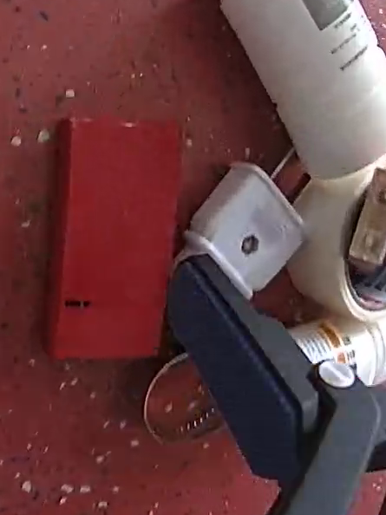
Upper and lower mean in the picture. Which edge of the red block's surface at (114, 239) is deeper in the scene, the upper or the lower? the lower edge
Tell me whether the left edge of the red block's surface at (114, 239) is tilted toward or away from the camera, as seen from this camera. toward the camera
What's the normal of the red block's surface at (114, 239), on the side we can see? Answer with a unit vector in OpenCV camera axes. [0.44, 0.20, -0.88]
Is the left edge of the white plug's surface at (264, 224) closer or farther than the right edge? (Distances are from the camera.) closer
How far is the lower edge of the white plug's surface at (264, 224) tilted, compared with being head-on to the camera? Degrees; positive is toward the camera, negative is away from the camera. -16
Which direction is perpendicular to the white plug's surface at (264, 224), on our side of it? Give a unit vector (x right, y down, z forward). [0.35, 0.31, -0.89]
